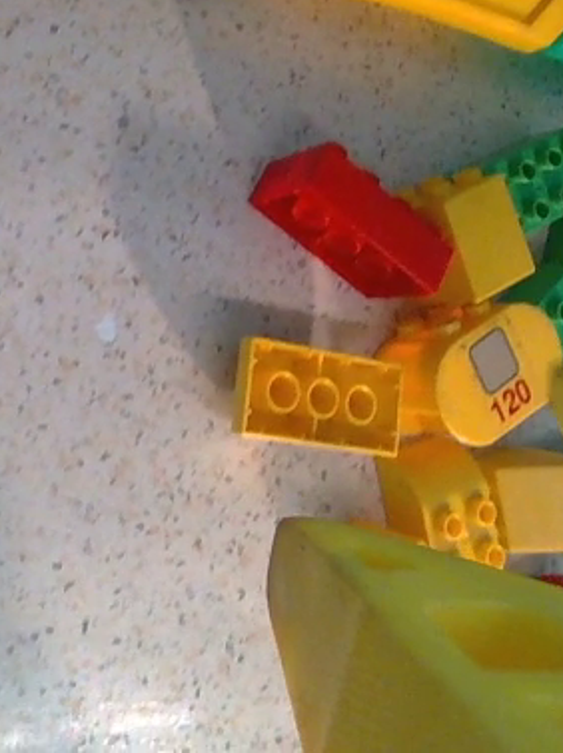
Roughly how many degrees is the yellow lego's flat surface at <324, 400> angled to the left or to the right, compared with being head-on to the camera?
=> 36 deg right
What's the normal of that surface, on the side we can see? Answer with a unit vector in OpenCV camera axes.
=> (0.55, 0.00, -0.83)
